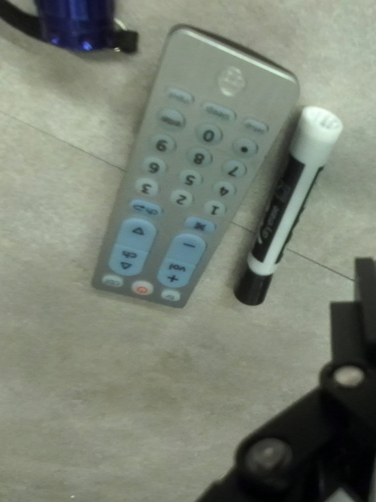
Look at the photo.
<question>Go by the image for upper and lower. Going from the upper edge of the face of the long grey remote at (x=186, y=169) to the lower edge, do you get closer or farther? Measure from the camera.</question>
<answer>Farther.</answer>
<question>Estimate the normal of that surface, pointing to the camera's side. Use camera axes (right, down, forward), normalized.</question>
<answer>(-0.14, 0.74, -0.66)</answer>
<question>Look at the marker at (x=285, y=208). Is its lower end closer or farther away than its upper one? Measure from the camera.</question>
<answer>Farther away.</answer>
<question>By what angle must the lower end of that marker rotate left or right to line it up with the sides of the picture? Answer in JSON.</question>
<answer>{"turn": "right", "degrees": 22}</answer>
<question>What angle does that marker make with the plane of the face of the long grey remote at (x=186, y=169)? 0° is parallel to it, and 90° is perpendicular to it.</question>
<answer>2 deg.</answer>
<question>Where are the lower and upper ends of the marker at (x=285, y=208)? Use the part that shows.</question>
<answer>(x=246, y=304) and (x=326, y=109)</answer>
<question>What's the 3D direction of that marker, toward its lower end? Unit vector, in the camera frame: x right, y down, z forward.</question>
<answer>(-0.17, 0.67, 0.72)</answer>
